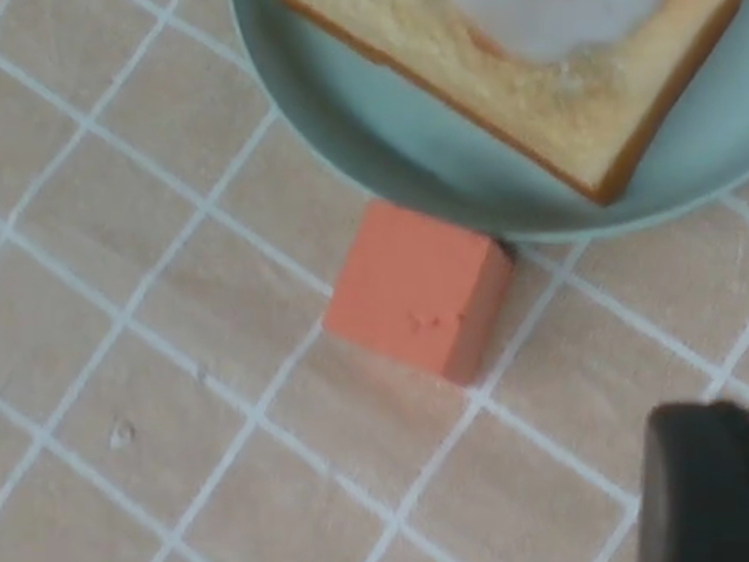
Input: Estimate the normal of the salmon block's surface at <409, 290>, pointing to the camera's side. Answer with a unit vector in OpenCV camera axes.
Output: (-0.31, -0.15, -0.94)
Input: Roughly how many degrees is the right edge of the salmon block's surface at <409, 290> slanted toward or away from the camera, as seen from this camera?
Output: 17 degrees toward the camera
